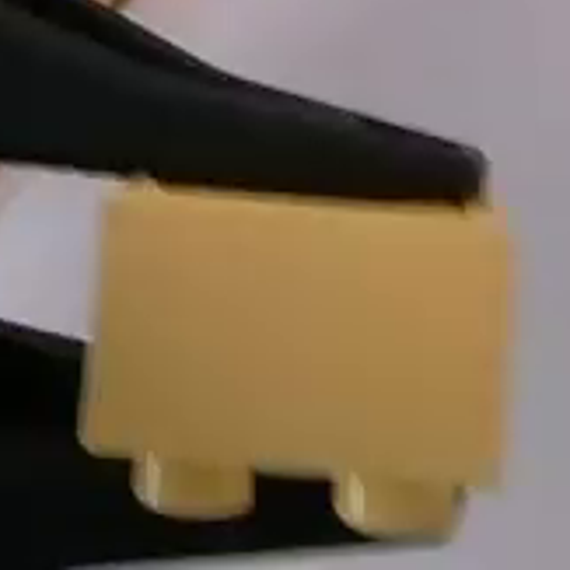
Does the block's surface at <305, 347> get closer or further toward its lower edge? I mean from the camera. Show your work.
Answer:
Normal (right, down, forward): (0.01, 0.14, -0.99)
Result: Further.
